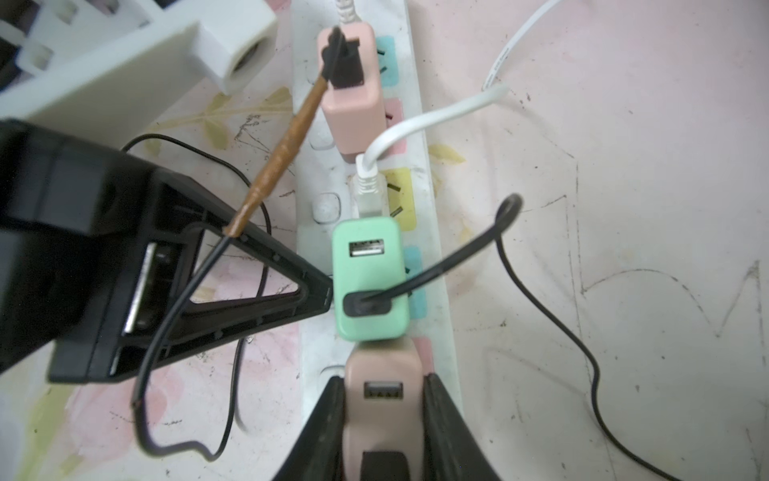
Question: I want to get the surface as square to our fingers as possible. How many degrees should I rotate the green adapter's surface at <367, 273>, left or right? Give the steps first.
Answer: Normal (right, down, forward): x=-0.04, y=-0.22, z=-0.98
Fingers: x=0.00, y=-0.45, z=0.89
Result: Turn it right by 4°

